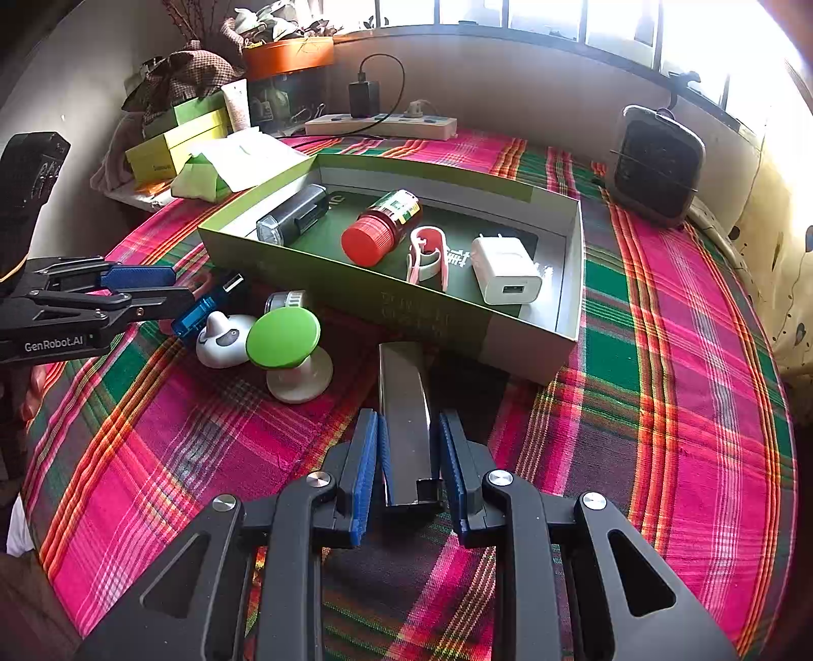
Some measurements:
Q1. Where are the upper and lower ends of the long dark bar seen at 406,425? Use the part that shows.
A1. 399,341 and 413,508

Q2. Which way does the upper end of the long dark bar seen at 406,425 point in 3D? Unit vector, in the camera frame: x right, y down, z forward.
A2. [-0.07, -0.66, 0.75]

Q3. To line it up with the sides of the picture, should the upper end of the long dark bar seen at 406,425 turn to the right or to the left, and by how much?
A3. turn it 5° right

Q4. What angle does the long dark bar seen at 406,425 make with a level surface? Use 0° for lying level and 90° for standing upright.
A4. 8°

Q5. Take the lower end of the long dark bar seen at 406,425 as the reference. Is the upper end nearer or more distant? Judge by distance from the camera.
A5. more distant

